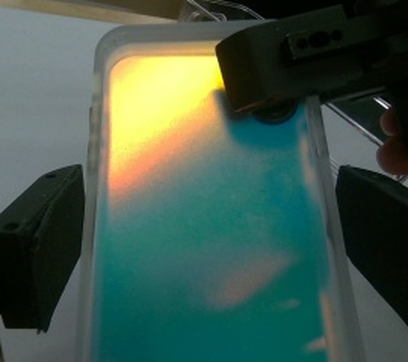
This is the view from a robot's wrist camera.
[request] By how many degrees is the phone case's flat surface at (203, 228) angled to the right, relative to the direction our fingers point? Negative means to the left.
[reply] -5
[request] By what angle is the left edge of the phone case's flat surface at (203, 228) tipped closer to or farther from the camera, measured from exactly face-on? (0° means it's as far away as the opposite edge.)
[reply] closer by 1 degree
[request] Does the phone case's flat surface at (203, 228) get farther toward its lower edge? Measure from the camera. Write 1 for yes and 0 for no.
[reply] 0
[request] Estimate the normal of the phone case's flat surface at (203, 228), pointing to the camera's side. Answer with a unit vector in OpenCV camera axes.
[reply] (0.02, -0.31, -0.95)
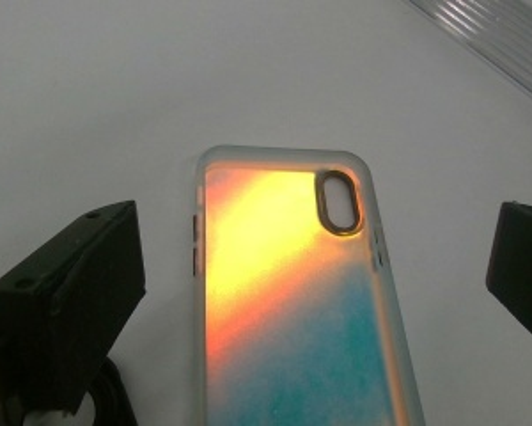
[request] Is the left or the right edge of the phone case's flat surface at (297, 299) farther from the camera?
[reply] right
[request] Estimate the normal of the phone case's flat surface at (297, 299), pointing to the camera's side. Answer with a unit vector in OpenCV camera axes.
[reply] (0.18, -0.46, -0.87)
